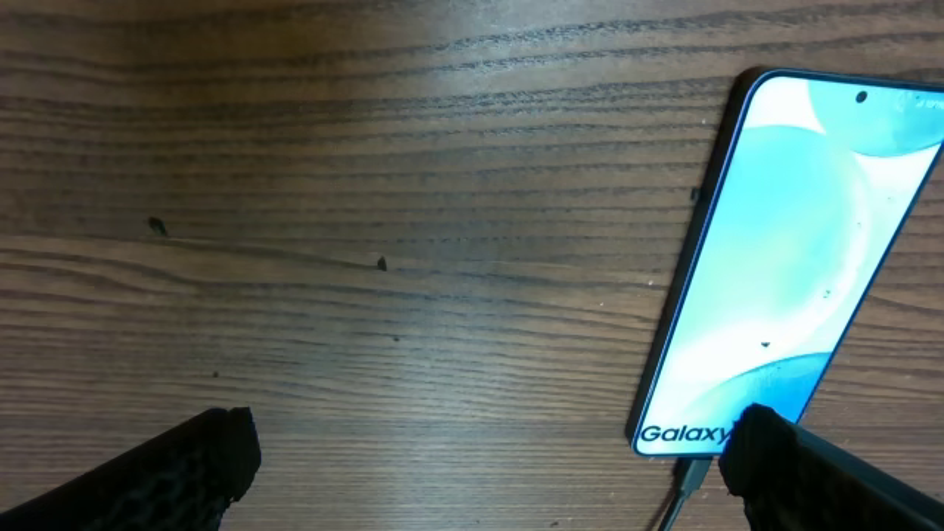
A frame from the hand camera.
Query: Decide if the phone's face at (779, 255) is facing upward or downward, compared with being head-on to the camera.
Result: Downward
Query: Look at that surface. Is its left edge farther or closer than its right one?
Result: Closer
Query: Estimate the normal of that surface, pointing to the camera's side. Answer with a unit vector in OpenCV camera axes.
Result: [0.08, 0.45, -0.89]
